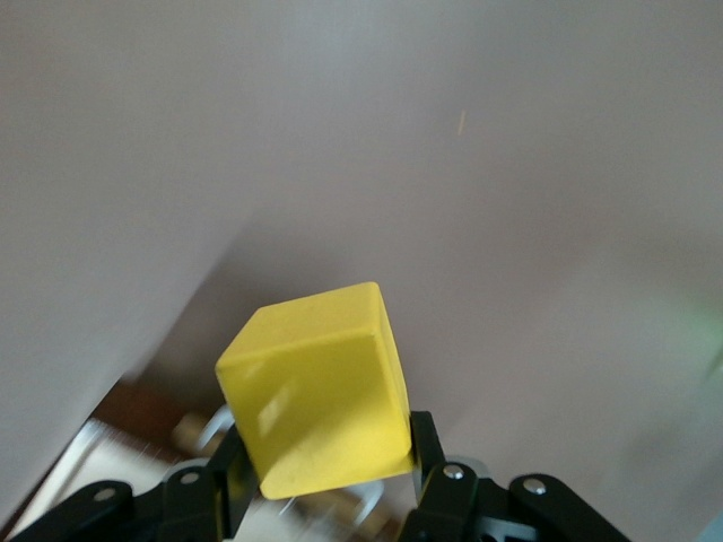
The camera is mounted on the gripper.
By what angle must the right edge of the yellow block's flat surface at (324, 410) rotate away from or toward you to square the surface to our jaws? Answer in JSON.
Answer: {"turn": "none", "degrees": 0}
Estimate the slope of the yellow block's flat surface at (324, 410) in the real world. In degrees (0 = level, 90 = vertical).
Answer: 9 degrees
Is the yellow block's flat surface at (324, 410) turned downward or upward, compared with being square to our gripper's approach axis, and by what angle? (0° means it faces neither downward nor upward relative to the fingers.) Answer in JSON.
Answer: {"direction": "down", "degrees": 4}
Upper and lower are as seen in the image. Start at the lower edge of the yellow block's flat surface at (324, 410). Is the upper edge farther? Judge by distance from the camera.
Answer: no
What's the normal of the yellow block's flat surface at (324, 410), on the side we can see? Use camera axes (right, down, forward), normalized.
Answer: [0.01, 0.19, -0.98]
